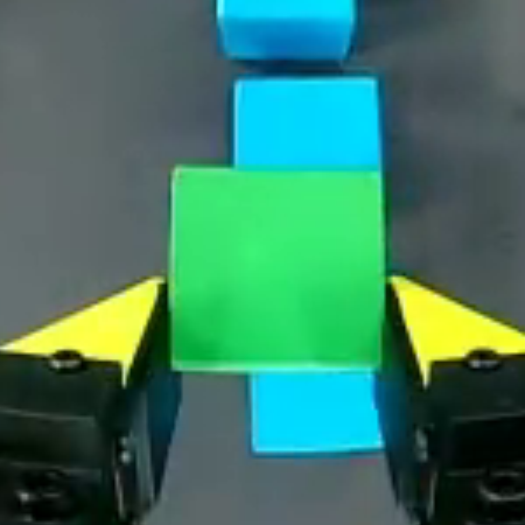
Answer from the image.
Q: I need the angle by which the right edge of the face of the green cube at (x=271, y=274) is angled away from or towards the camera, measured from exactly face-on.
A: Towards by 2°
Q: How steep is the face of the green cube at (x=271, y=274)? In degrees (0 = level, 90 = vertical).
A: 3°
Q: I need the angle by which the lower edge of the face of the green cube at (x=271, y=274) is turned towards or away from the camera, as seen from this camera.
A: Towards by 5°
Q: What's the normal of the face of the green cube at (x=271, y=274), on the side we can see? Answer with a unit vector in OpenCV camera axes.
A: (-0.05, -0.10, -0.99)
